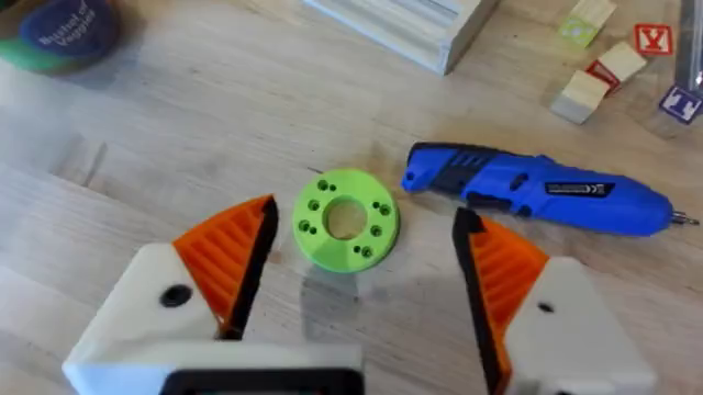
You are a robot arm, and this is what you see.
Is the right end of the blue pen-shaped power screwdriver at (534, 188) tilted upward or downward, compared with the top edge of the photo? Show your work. Ends: right (698, 226); left (407, 159)
Result: down
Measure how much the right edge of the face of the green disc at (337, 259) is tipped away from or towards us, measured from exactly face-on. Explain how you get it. Normal (right, down, forward): (-0.09, -0.24, -0.97)
Result: 7 degrees towards
